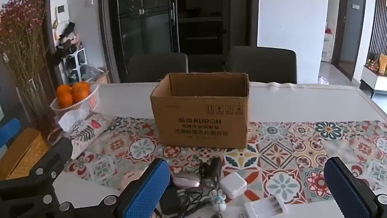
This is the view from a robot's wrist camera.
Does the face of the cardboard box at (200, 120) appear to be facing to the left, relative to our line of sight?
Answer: Yes.
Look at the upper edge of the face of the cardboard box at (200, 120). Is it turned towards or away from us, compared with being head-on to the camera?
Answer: Towards.
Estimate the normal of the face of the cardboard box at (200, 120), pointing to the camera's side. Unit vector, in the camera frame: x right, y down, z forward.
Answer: (-0.21, 0.54, -0.81)
